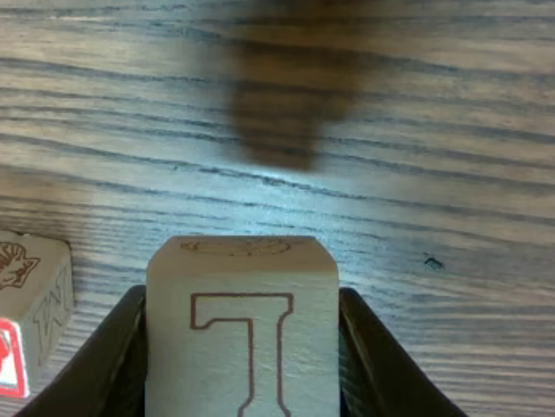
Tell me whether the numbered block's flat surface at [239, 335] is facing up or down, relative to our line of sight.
down
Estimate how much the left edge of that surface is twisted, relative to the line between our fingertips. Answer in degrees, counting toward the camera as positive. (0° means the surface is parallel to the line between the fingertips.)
4
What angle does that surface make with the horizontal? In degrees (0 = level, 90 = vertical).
32 deg
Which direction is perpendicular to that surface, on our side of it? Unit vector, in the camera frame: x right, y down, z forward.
[0.13, 0.10, -0.99]
